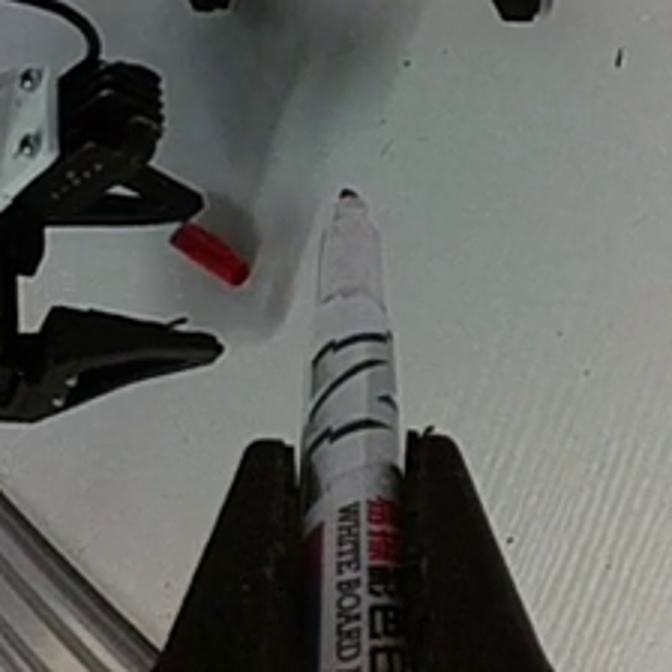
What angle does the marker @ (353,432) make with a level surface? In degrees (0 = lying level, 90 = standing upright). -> 41 deg.
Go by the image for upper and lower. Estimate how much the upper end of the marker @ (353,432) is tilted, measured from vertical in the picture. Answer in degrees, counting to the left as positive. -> 1
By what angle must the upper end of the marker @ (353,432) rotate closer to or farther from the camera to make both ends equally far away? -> Turn it closer to the camera by 55 deg.
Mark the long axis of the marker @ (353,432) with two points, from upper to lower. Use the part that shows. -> (348,193) and (359,671)
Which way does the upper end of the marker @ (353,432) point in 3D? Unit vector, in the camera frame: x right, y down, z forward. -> [0.00, -0.56, 0.83]
